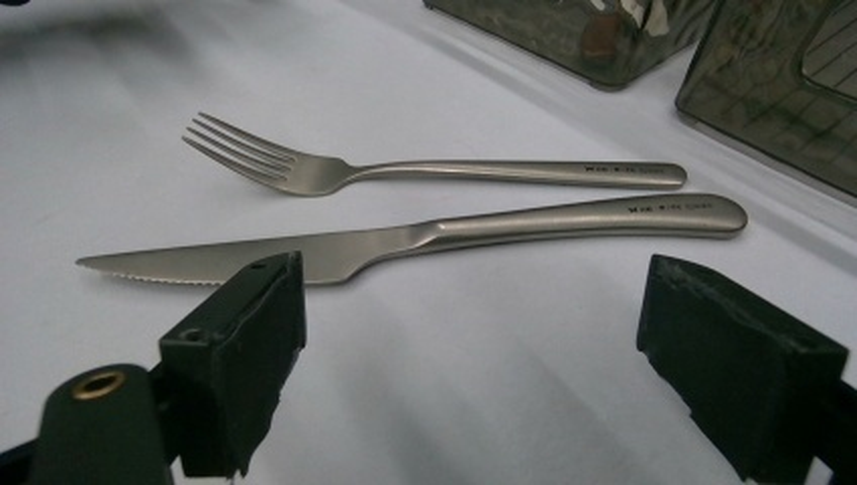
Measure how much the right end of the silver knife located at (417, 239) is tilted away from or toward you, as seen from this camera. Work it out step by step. Ends: right (745, 201); left (79, 278)
Axis, left to right (right, down, forward): x=0.99, y=-0.12, z=0.01
Result: 2° toward.
